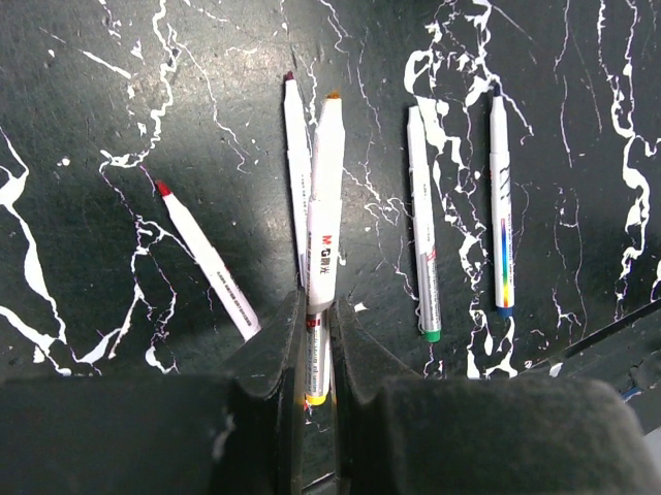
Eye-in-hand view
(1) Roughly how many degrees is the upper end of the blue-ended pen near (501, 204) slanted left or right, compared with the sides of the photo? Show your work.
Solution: Ends: upper (496, 89); lower (505, 315)
Result: left by 2°
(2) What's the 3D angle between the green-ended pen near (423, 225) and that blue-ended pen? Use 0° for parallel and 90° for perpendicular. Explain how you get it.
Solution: Ends: lower (432, 341); upper (414, 106)
Axis, upper to lower (right, down, forward): [0.14, 0.95, 0.27]
Other ends: upper (496, 89); lower (505, 315)
Other axis, lower to upper: [-0.16, -0.95, -0.27]
Result: 1°
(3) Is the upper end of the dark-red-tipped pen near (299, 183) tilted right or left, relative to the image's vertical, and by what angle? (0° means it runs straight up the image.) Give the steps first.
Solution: Ends: upper (292, 72); lower (305, 287)
Result: left by 3°
